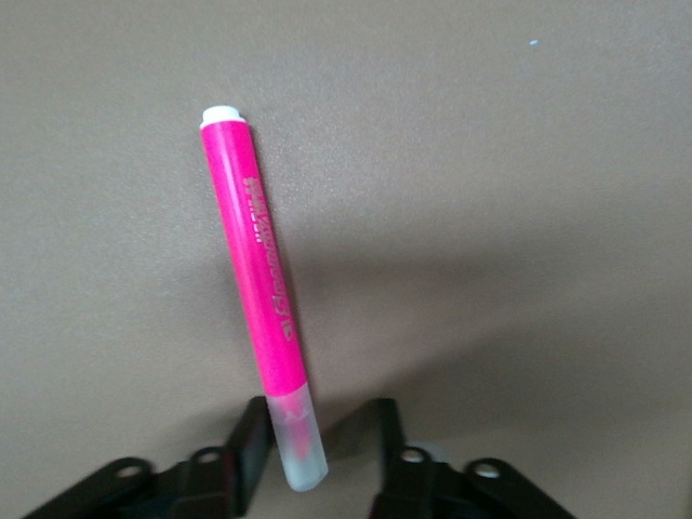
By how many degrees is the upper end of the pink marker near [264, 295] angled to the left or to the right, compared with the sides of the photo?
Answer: 13 deg left
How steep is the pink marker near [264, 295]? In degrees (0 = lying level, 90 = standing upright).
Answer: 0 deg
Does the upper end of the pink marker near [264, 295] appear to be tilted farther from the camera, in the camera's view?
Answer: no
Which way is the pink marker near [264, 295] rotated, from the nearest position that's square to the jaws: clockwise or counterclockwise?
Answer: CCW
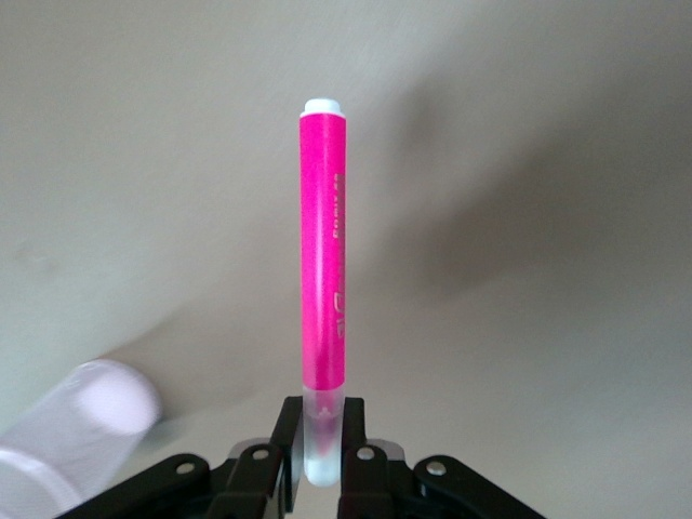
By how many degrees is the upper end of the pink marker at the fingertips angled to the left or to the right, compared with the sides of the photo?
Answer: 0 deg
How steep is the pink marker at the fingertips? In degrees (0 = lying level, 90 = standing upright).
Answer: 13 deg
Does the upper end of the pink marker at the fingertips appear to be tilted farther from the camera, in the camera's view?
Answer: no
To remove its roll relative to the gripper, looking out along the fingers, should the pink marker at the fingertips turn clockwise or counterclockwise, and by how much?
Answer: turn it 2 deg CCW
